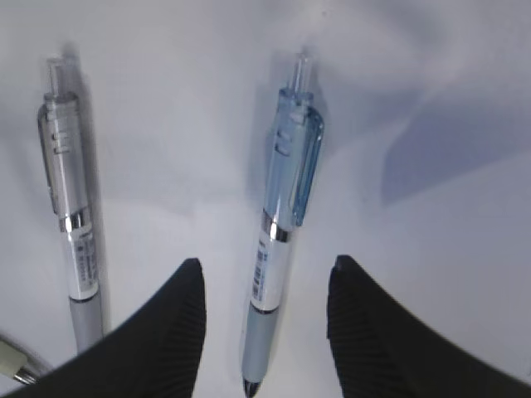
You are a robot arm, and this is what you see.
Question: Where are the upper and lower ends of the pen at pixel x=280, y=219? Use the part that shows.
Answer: x=309, y=55 and x=249, y=397

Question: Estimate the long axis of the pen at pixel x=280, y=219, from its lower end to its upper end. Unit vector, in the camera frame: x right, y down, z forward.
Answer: (0.14, -0.89, -0.43)

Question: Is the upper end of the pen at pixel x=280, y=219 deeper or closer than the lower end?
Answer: closer

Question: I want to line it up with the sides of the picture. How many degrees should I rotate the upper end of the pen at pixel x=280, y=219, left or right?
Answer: turn it left by 10°

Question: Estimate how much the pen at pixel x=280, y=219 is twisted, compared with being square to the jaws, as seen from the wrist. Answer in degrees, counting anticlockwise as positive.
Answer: -8

